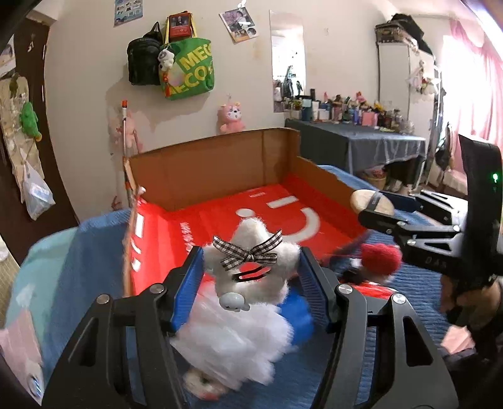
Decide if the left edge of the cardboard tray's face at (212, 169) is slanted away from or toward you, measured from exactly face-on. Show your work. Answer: Normal (right, down, forward): [0.41, 0.46, -0.79]
Result: toward
